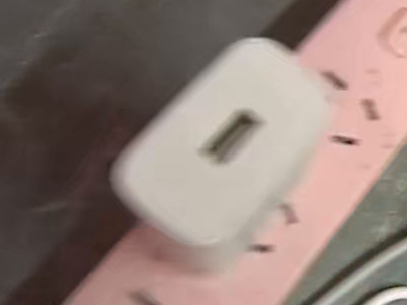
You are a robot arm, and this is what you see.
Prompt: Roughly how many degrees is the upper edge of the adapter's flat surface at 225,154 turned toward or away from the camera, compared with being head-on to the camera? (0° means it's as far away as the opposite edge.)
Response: away from the camera by 15 degrees

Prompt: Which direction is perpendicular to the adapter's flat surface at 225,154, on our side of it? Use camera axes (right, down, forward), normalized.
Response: x=-0.02, y=-0.27, z=-0.96

